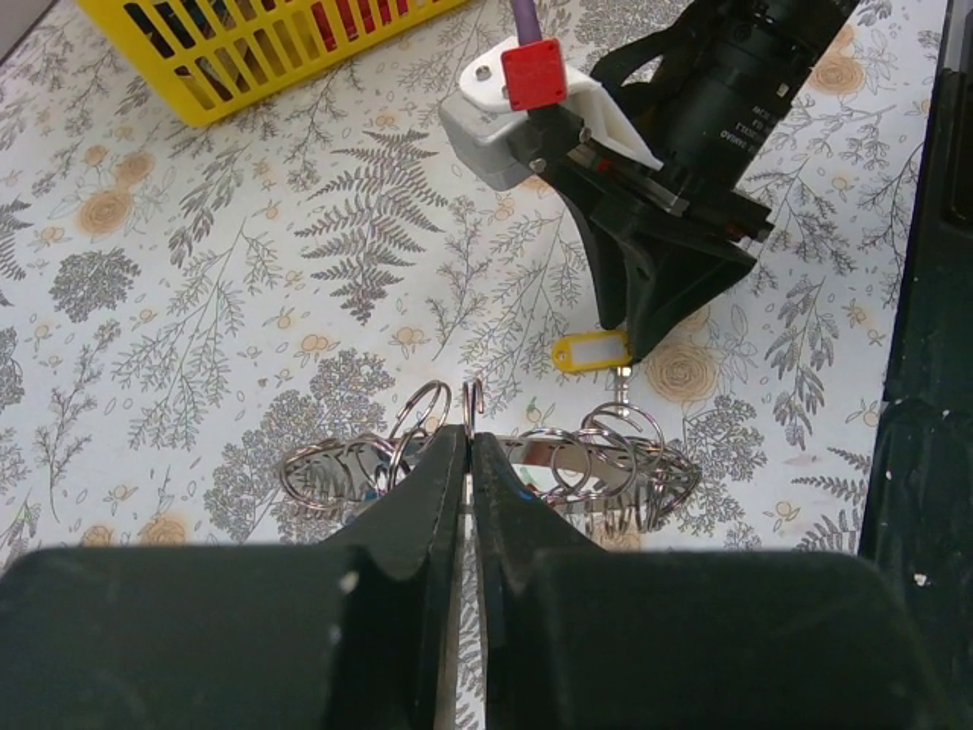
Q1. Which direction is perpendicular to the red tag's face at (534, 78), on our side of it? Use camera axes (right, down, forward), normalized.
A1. x=-0.08, y=-0.12, z=-0.99

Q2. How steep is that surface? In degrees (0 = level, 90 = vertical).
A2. 16°

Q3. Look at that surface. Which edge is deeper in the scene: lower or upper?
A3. the upper edge

